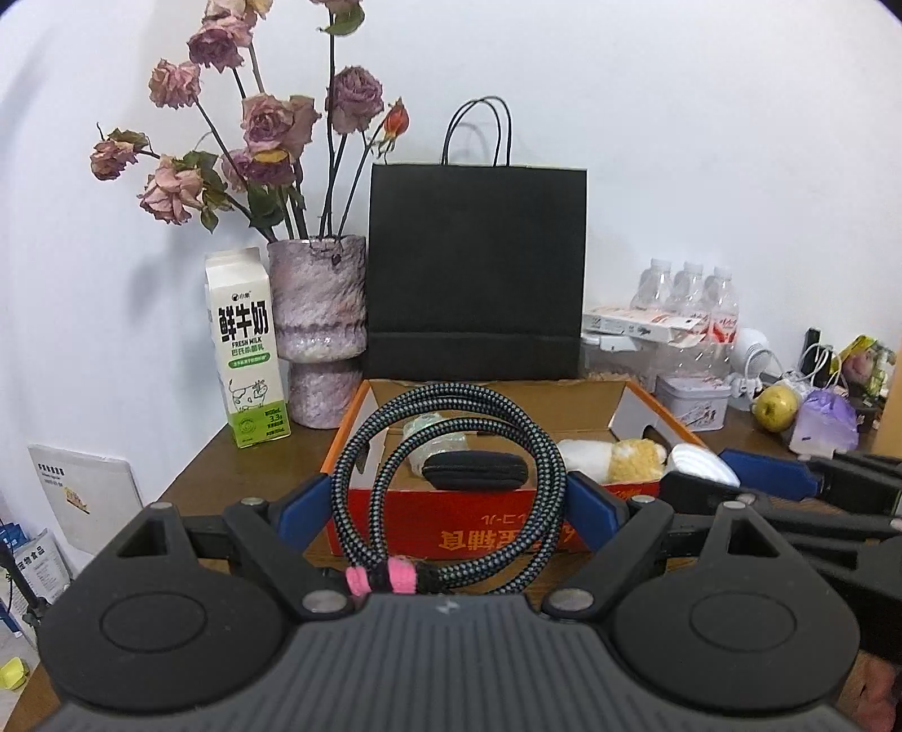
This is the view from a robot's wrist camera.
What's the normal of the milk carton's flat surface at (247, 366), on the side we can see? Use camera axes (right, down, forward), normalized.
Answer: x=0.59, y=0.23, z=-0.77
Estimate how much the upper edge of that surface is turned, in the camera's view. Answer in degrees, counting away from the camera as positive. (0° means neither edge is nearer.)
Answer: -14
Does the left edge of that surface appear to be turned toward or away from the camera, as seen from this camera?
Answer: toward the camera
